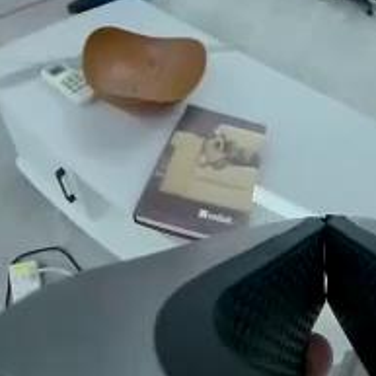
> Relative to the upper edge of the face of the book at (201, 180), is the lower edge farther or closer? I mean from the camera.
closer
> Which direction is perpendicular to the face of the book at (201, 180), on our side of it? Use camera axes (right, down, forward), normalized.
[0.03, -0.48, -0.88]
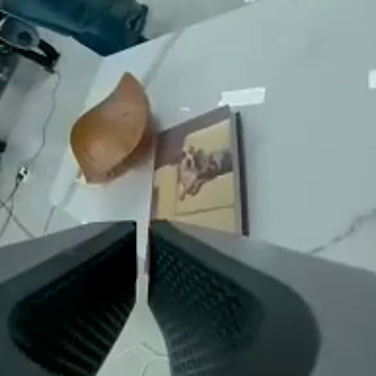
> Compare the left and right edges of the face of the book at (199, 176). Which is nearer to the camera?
right
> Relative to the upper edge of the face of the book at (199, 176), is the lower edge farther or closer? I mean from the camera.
closer
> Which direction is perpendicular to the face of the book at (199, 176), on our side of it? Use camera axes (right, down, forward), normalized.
[-0.65, -0.22, -0.73]
